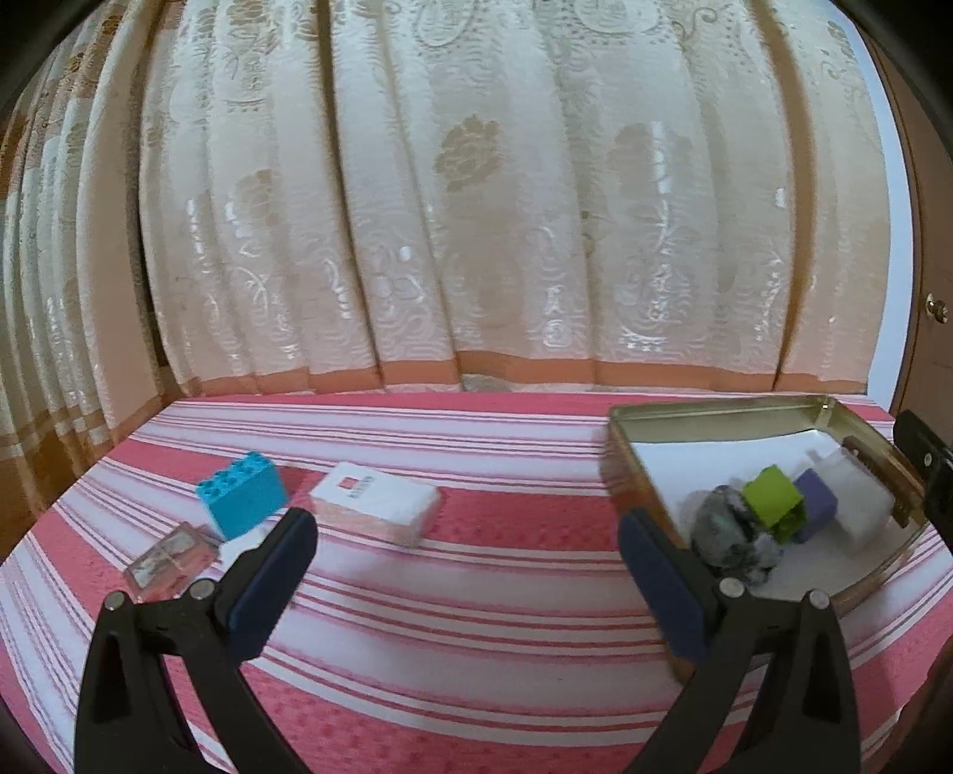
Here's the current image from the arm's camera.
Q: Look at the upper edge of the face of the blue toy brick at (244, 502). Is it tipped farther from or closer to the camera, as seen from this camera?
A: closer
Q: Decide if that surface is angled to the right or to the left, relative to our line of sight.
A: right
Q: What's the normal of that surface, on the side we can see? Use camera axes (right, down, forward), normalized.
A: (0.85, 0.15, -0.51)
